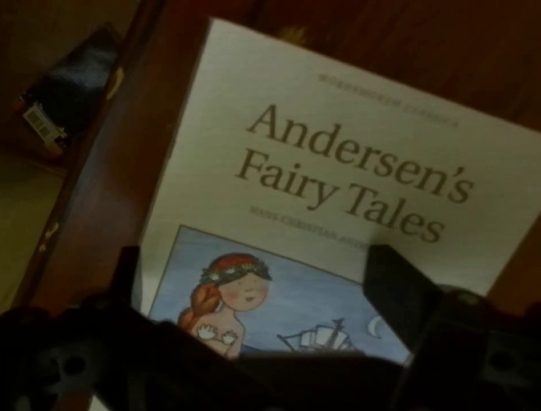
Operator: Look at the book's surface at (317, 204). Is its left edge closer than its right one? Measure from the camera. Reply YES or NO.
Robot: YES
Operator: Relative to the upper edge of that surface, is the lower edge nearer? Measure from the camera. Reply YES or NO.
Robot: NO
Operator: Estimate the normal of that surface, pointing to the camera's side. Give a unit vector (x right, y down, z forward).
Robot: [0.14, 0.31, -0.94]
